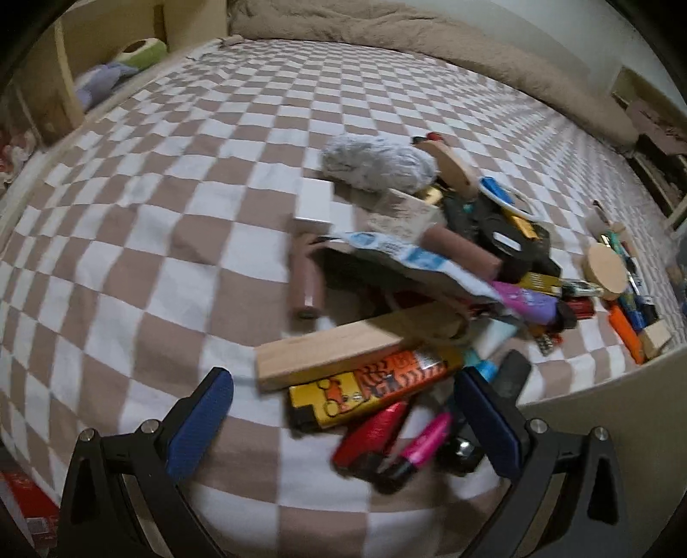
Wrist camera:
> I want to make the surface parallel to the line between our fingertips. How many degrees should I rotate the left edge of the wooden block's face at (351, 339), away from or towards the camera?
turn it 1° away from the camera
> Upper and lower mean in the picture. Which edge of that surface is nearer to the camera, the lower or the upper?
the lower edge
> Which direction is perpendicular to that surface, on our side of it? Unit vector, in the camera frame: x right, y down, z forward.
[0.04, -0.64, -0.77]
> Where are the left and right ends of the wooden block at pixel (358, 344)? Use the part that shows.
(255, 376) and (458, 307)
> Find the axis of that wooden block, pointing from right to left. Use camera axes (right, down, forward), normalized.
[-0.94, 0.26, -0.24]
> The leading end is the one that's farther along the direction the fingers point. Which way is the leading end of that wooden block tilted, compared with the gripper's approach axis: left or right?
right
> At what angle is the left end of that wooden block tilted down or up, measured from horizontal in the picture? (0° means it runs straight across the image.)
19° down
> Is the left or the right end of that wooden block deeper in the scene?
the right end
